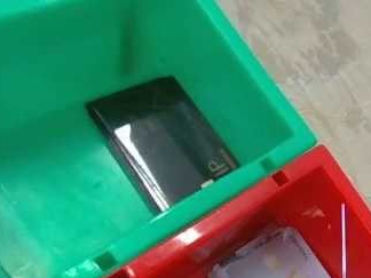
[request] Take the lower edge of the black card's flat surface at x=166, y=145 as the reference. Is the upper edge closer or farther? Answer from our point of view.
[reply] Farther
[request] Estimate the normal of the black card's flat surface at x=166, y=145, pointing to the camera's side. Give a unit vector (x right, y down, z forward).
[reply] (0.12, -0.47, -0.87)
